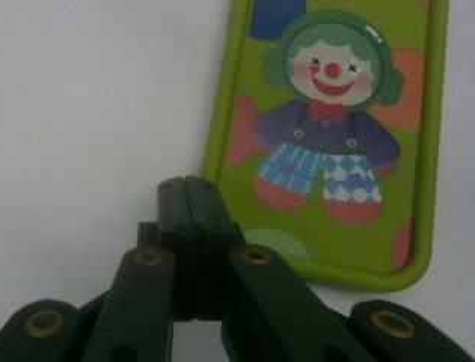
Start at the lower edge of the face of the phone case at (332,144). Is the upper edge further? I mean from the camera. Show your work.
Normal (right, down, forward): [0.19, -0.16, -0.97]
Result: yes
